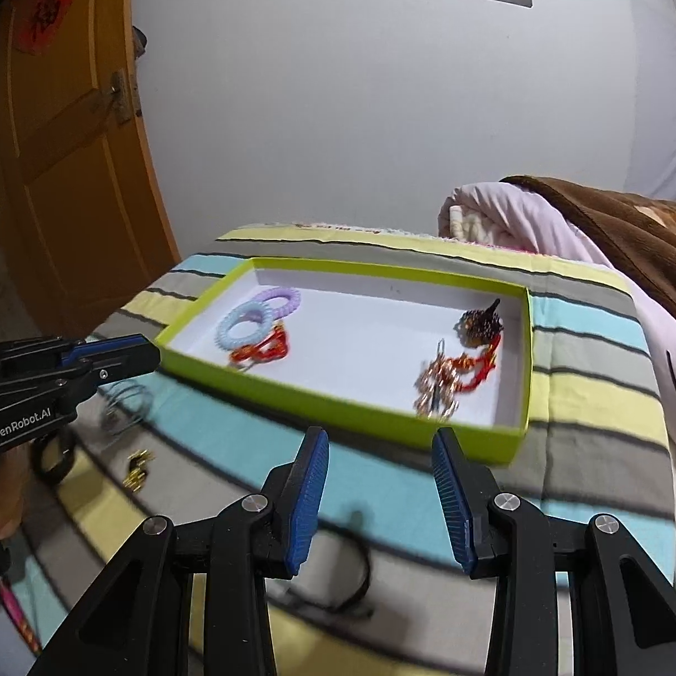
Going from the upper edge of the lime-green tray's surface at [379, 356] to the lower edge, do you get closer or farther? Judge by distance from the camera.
Closer.
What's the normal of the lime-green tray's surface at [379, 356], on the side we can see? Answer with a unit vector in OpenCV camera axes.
(-0.14, -0.77, -0.62)
